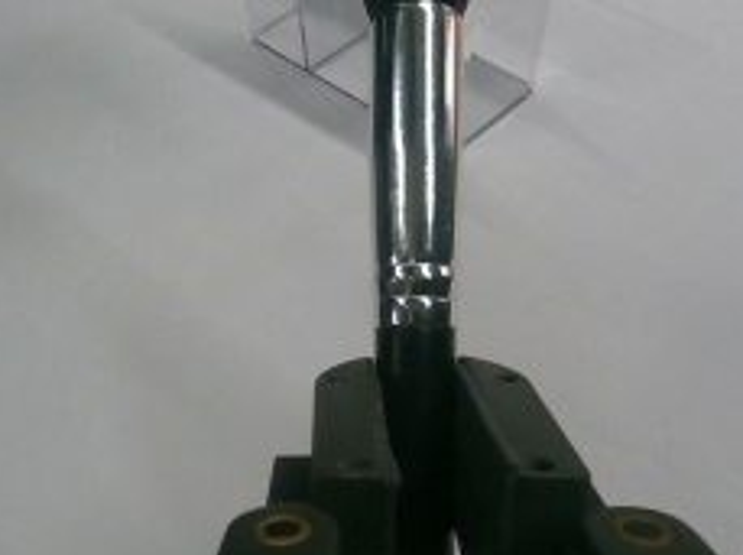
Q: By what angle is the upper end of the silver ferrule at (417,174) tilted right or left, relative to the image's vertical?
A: Right by 1°.
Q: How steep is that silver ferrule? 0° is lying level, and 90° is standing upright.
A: 36°.
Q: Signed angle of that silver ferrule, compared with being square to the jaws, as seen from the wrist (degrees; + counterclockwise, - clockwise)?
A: 0
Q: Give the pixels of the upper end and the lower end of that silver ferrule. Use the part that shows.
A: (419,4) and (415,326)
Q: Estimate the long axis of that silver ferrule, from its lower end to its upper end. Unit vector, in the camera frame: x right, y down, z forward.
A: (0.00, -1.00, 0.07)
